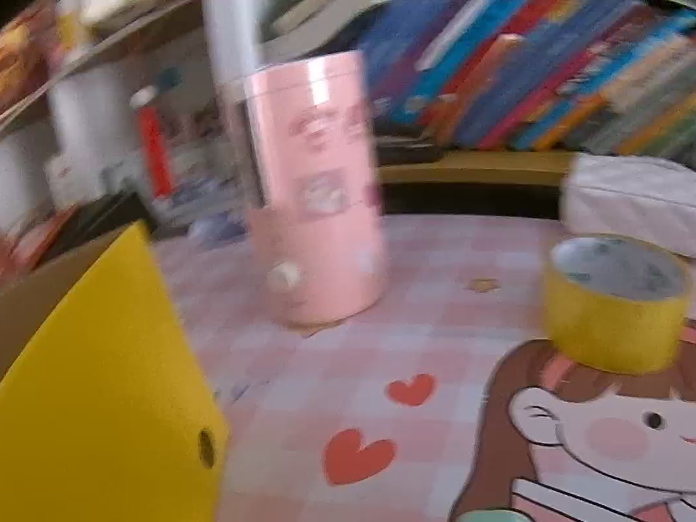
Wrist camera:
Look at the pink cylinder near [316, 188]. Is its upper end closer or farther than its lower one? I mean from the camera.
closer

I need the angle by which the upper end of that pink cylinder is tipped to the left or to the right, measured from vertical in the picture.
left by 6°

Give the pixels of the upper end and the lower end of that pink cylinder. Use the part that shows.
[306, 57] and [334, 321]

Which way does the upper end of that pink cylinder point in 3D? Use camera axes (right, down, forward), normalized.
[-0.13, -0.92, -0.37]

